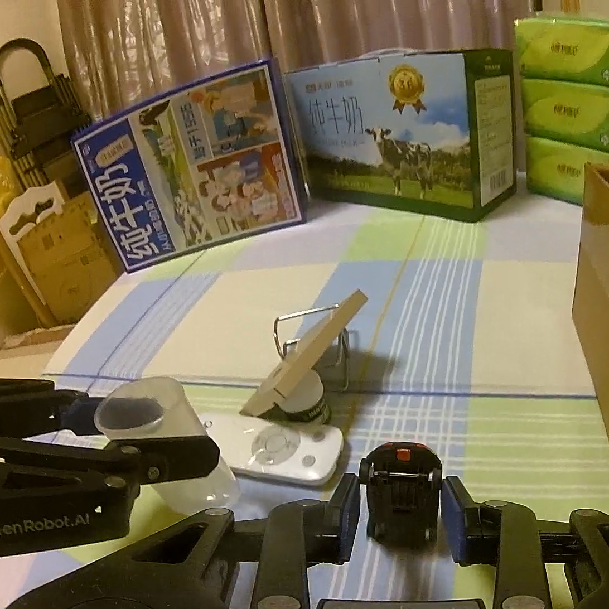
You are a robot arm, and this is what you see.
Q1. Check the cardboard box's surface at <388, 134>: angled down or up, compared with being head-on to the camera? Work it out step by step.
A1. Normal (right, down, forward): x=-0.69, y=0.54, z=-0.48
Result: down

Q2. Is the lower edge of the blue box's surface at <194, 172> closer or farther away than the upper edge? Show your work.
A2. Normal (right, down, forward): x=-0.02, y=0.56, z=-0.83
Result: farther away

